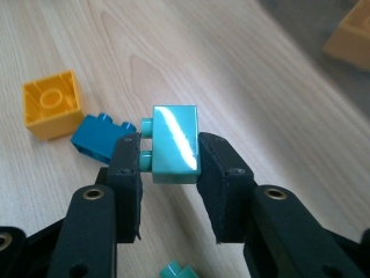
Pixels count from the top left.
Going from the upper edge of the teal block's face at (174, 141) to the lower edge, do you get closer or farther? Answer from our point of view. Closer
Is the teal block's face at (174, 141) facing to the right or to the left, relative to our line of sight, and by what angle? 8 degrees right
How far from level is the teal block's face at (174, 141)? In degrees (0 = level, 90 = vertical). 9 degrees
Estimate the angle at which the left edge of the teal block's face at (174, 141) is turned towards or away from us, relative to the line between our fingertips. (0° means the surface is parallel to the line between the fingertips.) 2 degrees towards
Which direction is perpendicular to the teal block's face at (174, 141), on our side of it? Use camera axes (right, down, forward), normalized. [0.17, -0.41, -0.90]
